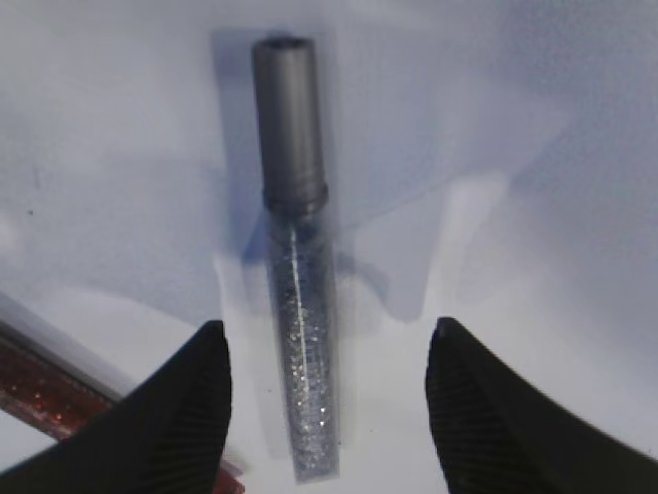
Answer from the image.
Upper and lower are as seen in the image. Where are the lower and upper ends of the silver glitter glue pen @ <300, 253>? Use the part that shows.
<317, 479> and <283, 38>
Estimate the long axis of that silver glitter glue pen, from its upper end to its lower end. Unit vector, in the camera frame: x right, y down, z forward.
(0.03, 0.82, 0.57)
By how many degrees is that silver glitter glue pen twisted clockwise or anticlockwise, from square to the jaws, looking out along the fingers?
anticlockwise by 2°
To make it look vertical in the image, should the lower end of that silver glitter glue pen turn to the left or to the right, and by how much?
turn it to the left by 4°
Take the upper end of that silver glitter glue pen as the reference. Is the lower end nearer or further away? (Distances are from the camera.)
further away
